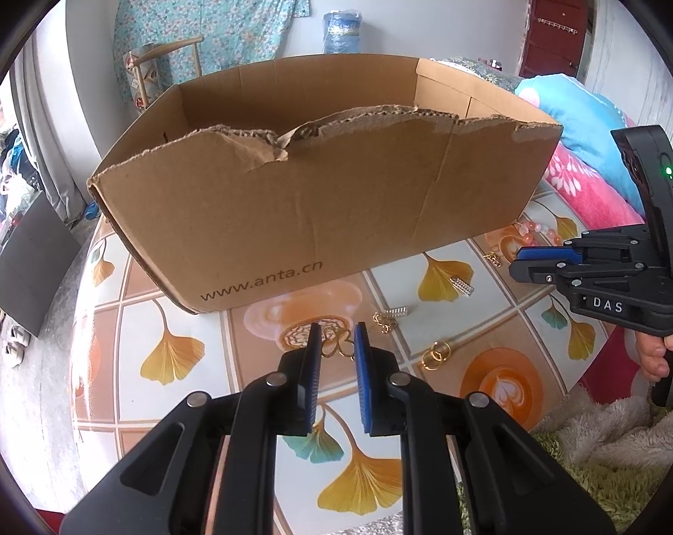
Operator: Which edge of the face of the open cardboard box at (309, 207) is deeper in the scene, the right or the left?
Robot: right
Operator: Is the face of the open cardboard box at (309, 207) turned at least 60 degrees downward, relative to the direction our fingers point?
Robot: no
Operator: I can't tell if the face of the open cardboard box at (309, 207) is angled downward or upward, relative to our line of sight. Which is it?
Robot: down
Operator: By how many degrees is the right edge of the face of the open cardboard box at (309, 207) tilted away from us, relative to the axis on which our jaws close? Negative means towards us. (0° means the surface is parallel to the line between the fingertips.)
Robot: 20
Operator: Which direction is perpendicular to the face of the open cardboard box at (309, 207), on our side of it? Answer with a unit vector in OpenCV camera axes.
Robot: x=0.33, y=0.78, z=-0.53
